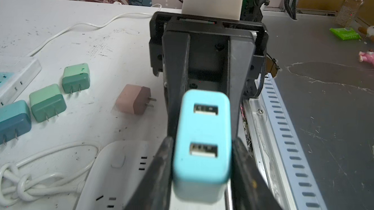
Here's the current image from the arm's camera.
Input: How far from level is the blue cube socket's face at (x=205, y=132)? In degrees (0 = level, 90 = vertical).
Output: 14°
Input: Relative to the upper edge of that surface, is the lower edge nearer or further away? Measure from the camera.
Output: nearer
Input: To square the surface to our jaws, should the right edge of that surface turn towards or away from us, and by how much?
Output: turn it towards us by 3°
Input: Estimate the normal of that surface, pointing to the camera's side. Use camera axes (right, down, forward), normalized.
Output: x=0.00, y=-0.41, z=-0.91
